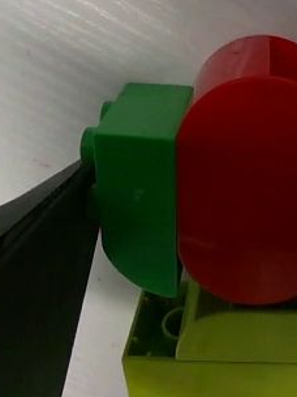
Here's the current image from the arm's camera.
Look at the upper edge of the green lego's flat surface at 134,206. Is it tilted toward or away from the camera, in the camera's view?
toward the camera
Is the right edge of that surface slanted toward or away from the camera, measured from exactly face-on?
toward the camera
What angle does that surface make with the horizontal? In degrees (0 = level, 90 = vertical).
4°
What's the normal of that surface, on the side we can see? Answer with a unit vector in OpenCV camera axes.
[-0.25, 0.58, -0.78]
